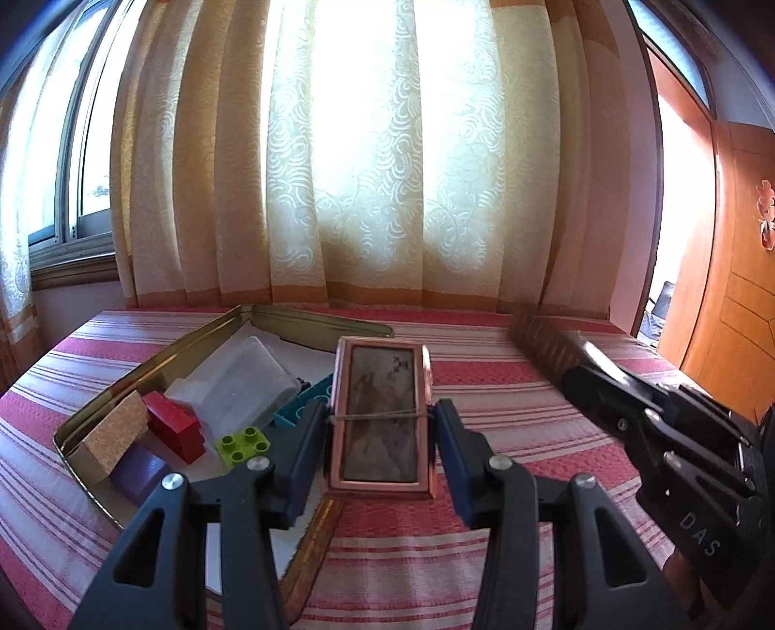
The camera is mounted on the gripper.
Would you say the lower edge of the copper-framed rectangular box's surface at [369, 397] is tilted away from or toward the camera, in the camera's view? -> Toward.
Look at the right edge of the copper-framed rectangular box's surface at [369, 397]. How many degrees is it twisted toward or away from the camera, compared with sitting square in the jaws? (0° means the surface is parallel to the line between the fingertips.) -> 3° away.
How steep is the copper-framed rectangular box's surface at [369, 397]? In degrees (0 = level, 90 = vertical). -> 26°.
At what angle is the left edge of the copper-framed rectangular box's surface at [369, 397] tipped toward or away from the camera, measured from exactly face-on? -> 3° toward.
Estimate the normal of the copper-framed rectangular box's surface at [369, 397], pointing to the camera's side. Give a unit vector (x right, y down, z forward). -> [0.09, -0.67, -0.73]
